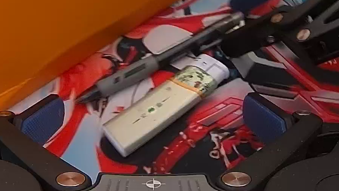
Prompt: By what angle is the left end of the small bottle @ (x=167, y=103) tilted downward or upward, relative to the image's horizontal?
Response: 37 degrees downward

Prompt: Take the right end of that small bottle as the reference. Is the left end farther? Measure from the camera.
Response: no

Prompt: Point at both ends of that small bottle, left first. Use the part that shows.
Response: (x=111, y=144) and (x=221, y=60)

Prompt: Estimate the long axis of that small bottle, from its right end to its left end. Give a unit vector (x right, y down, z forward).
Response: [-0.75, 0.57, -0.35]

